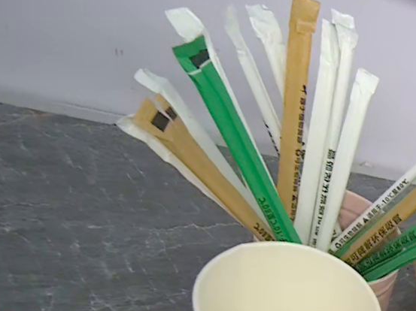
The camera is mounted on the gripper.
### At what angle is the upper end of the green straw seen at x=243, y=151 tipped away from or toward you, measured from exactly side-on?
Toward me by 30°.

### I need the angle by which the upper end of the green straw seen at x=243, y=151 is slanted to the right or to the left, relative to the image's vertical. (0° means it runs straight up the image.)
To the left by 27°.

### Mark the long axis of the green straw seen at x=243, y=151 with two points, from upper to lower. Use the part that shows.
x=186, y=38 and x=291, y=245

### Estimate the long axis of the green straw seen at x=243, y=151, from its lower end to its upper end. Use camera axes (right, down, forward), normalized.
[-0.36, -0.80, -0.49]

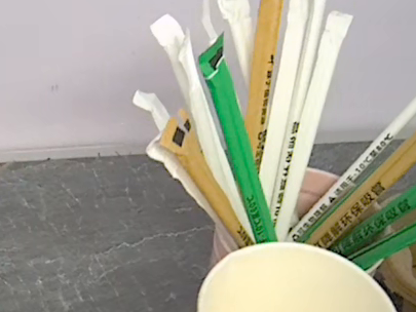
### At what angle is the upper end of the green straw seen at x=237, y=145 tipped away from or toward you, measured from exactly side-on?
Toward me by 37°.

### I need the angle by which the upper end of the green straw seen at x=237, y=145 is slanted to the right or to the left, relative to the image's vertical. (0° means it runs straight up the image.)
To the left by 17°.

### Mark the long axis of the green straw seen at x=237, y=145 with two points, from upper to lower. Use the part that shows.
x=206, y=42 and x=267, y=243

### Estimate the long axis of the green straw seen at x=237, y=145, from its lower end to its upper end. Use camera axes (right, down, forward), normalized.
[-0.30, -0.75, -0.60]

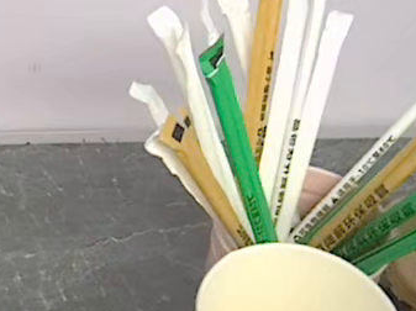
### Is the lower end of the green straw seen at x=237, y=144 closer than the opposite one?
No.

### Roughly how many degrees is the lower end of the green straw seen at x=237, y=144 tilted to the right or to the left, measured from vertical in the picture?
To the right by 17°.

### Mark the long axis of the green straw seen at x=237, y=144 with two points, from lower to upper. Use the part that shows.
x=266, y=243 and x=206, y=42

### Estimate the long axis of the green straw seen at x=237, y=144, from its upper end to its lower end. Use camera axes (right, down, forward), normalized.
[0.27, 0.75, 0.61]

